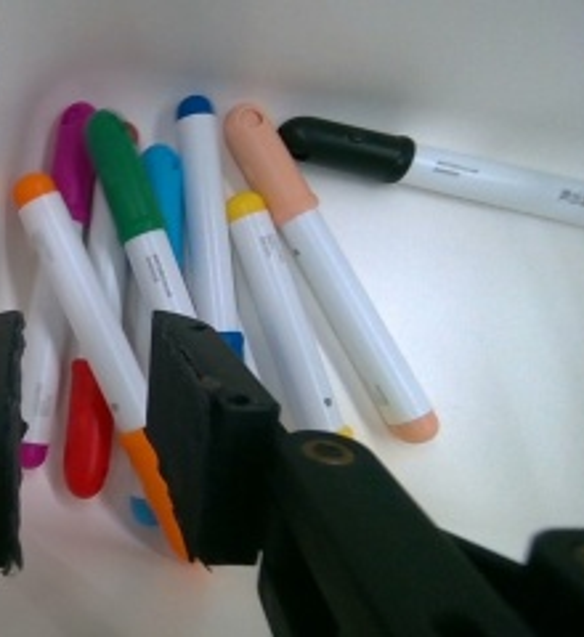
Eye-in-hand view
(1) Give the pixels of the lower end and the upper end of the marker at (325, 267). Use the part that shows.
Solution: (423, 440) and (234, 107)
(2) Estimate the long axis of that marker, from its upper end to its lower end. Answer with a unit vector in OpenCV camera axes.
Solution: (0.45, 0.89, 0.10)
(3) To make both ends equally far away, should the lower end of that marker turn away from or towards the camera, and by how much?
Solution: turn it towards the camera by 3°
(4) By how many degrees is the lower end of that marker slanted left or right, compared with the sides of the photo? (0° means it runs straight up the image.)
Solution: right by 30°
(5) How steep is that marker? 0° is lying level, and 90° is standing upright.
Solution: 1°
